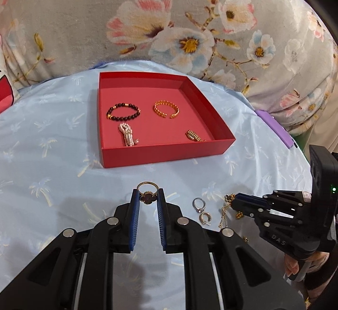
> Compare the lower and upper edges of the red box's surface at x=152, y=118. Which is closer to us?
The lower edge.
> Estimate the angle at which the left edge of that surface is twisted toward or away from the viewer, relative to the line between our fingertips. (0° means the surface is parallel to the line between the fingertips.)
Toward the viewer by 9°.
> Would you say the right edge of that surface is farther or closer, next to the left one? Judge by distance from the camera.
Farther.
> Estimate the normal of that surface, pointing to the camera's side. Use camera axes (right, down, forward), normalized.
(0.29, -0.56, -0.78)
